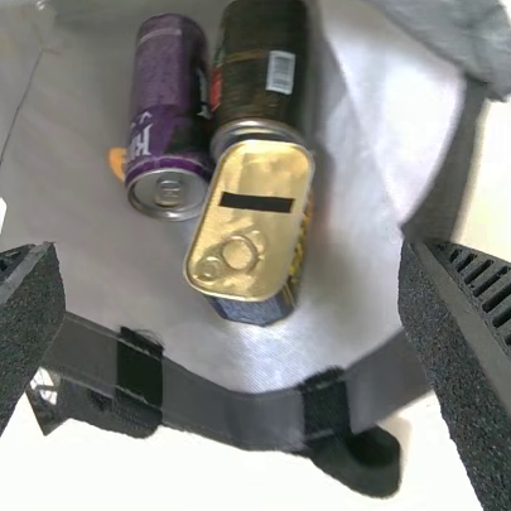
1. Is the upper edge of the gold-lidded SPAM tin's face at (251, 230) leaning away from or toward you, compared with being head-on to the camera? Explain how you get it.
Normal (right, down, forward): [-0.13, -0.43, -0.89]
Result: away
